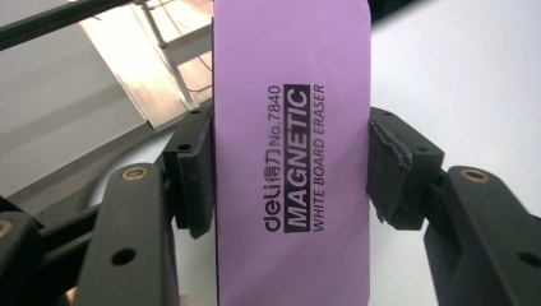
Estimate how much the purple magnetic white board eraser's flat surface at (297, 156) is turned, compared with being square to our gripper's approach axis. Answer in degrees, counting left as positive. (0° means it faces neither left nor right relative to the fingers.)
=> -7
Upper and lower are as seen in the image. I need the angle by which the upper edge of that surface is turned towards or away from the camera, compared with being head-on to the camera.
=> 6 degrees towards the camera.
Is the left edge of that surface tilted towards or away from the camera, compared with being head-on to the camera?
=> Towards the camera.
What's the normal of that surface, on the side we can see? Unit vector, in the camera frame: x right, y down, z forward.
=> (0.12, 0.08, -0.99)
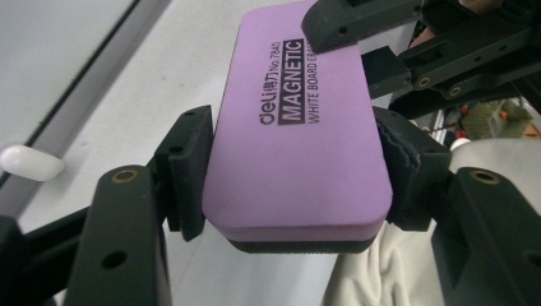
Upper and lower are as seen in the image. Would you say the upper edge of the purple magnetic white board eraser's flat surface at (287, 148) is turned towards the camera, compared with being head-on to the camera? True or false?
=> False.
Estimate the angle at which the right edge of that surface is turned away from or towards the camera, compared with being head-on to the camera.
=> 7 degrees towards the camera.
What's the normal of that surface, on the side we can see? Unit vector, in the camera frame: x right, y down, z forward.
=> (-0.16, -0.50, -0.85)
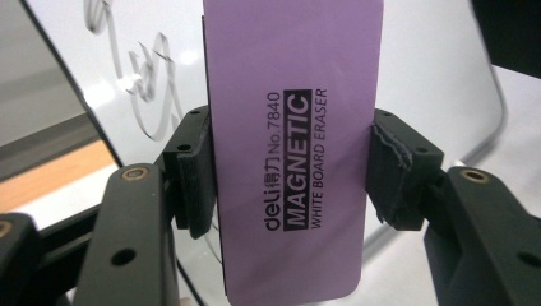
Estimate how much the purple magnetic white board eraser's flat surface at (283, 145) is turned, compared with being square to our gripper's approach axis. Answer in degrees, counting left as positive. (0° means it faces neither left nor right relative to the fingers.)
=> -5
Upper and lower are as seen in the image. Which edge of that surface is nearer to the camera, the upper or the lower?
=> The upper edge.
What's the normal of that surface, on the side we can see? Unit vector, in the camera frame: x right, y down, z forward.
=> (0.09, 0.20, -0.98)
